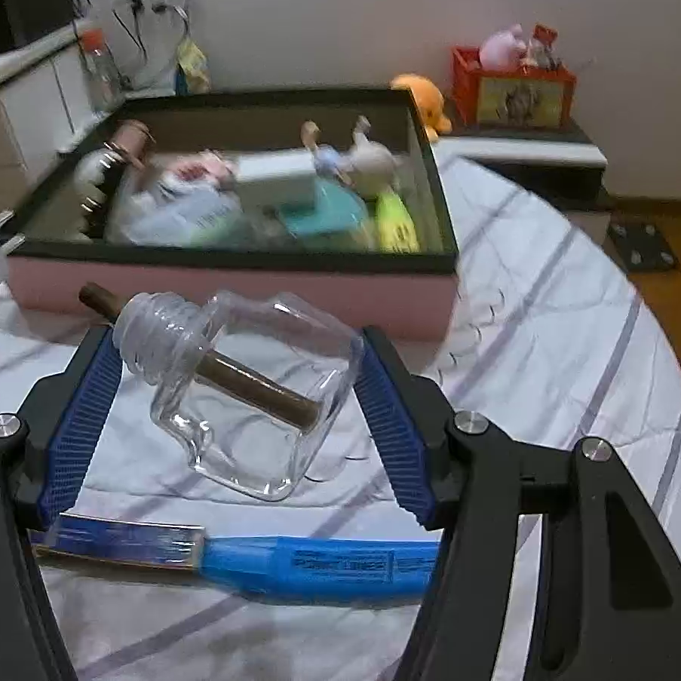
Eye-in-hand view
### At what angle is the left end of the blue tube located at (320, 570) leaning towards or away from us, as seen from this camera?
0°

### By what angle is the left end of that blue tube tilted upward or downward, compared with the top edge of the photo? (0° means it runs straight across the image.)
up by 2°

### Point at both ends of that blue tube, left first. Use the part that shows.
(202, 559) and (439, 567)

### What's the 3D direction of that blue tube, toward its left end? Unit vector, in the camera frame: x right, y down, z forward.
x=-1.00, y=-0.01, z=-0.01

